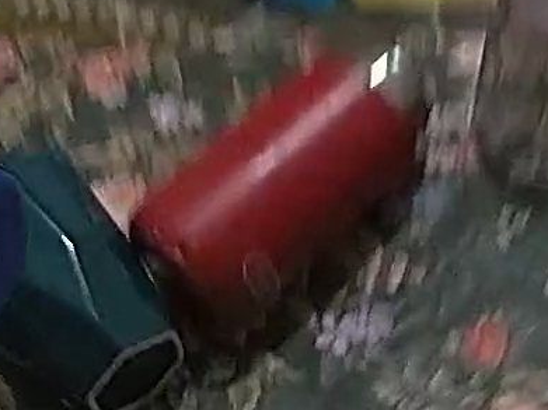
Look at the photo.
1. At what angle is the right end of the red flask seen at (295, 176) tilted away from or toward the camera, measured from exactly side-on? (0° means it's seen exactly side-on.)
23 degrees away
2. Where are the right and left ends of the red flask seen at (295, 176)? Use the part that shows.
(420, 61) and (168, 287)
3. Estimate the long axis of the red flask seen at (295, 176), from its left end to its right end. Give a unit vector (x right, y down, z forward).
x=0.69, y=-0.64, z=0.33
